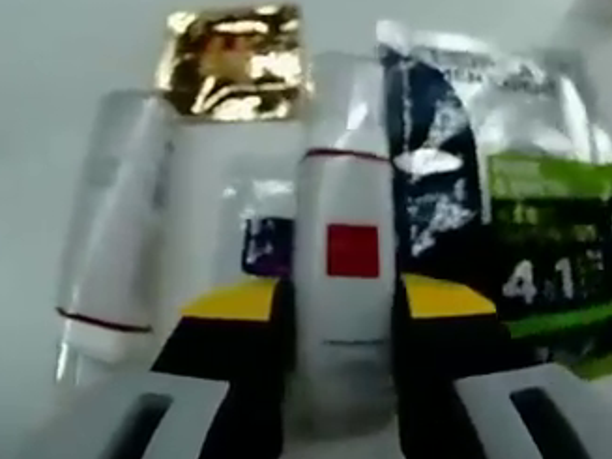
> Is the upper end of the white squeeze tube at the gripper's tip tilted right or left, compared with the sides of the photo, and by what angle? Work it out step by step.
Ends: upper (x=346, y=53); lower (x=339, y=436)
Result: 1 deg right.
